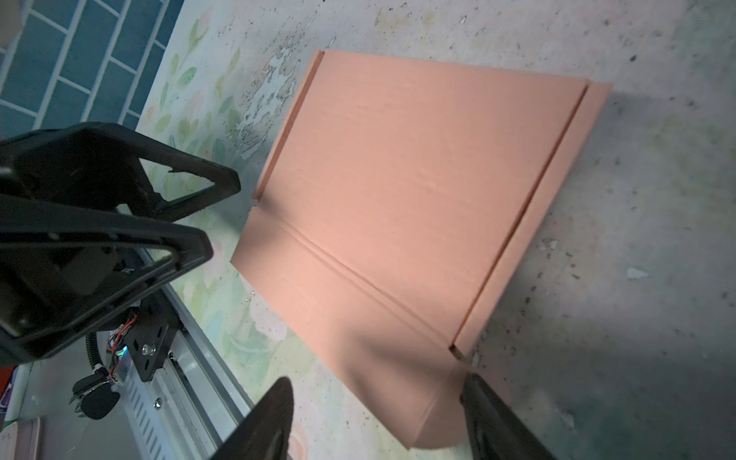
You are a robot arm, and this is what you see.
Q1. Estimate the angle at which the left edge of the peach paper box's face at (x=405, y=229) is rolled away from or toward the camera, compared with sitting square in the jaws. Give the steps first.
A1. Normal (right, down, forward): (-0.50, -0.22, -0.84)
Line between the fingertips: (1.00, 0.00, -0.01)
Result: away from the camera by 29 deg

